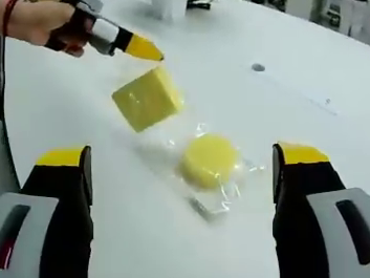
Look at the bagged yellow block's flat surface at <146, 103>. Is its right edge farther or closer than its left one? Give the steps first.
Normal (right, down, forward): x=-0.26, y=0.57, z=-0.78
Result: closer
